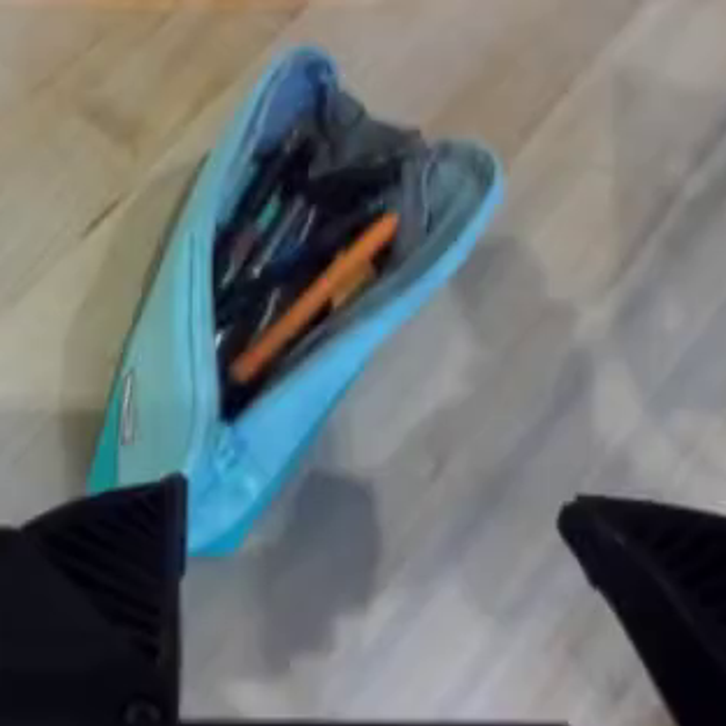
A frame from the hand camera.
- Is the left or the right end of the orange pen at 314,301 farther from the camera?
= Right.
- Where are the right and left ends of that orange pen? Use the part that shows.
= 398,217 and 234,380
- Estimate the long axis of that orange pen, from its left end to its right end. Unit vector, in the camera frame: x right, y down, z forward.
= x=0.62, y=-0.66, z=0.43
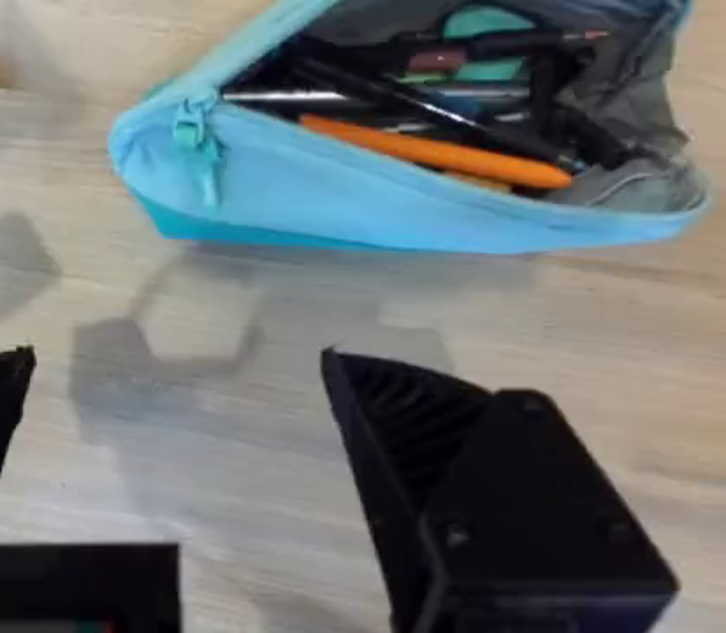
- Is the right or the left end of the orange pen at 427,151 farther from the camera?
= Right.
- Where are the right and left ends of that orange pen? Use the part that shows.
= 570,183 and 299,123
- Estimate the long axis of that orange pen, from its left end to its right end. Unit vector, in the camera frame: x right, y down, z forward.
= x=0.94, y=0.23, z=0.24
